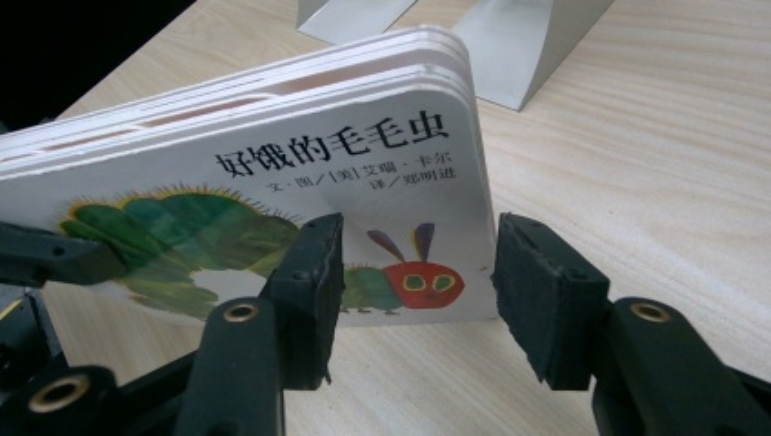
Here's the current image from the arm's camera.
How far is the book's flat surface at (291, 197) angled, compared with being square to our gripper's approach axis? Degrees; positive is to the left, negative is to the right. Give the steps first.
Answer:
Normal (right, down, forward): [-0.09, 0.78, -0.62]
Fingers: [-0.01, -0.31, 0.95]
Result: 6
